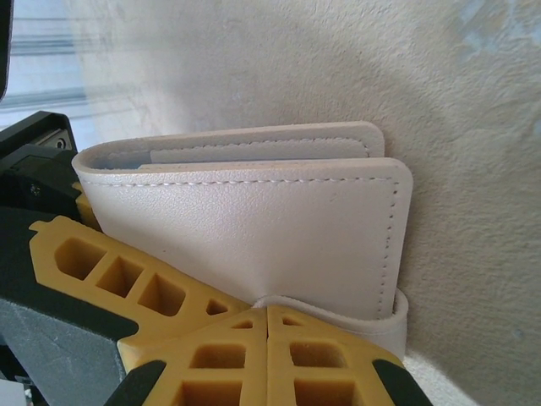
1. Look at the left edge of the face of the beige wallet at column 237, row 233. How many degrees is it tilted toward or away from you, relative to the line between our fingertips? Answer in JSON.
{"direction": "away", "degrees": 13}
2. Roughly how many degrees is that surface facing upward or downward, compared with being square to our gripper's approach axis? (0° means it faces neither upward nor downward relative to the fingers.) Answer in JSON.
{"direction": "down", "degrees": 4}
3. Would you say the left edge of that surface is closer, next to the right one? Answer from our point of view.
no
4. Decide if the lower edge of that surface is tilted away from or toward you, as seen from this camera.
away
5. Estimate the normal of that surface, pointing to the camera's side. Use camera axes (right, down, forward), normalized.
(-0.23, 0.50, -0.83)
